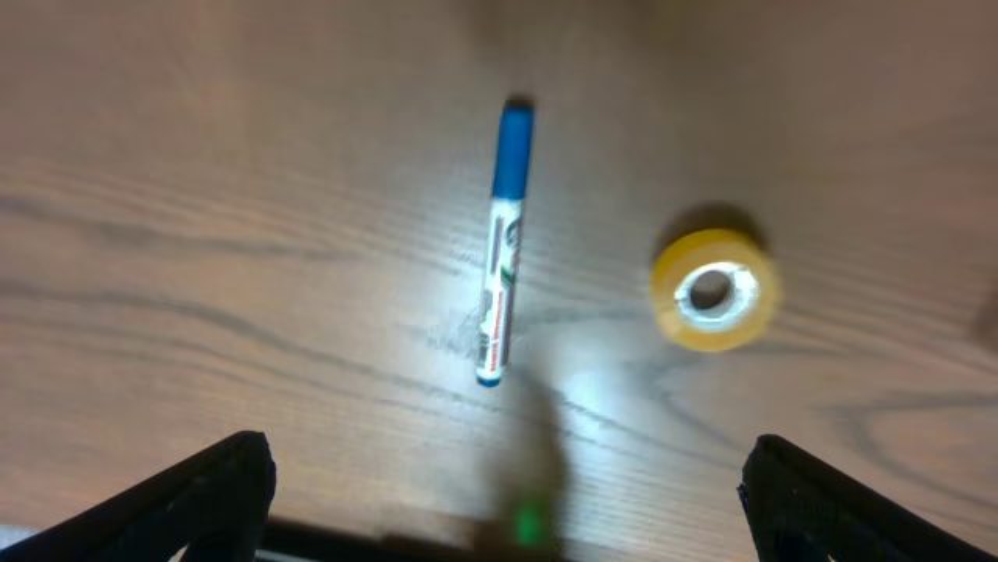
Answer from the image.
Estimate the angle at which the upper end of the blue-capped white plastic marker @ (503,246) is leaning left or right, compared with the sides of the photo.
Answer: Right by 6 deg.
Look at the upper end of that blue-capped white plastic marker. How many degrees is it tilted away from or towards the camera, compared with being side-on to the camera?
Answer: Towards the camera by 23 deg.
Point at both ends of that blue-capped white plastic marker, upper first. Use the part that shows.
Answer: (519,102) and (488,385)
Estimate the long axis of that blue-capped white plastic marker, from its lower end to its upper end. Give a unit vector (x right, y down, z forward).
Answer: x=0.10, y=-0.90, z=-0.43
